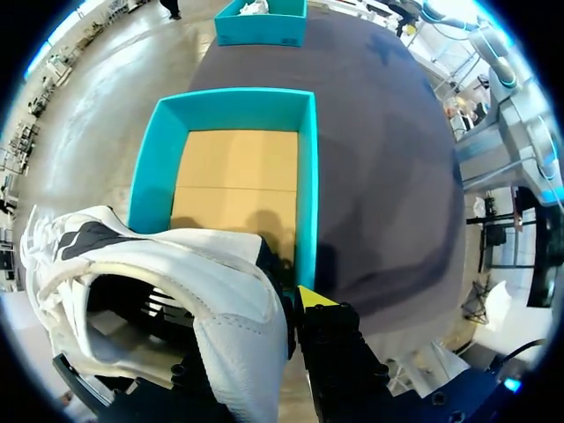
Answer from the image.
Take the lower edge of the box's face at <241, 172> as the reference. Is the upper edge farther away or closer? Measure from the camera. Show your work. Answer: Normal (right, down, forward): (0.07, -0.13, -0.99)
Result: Farther away.
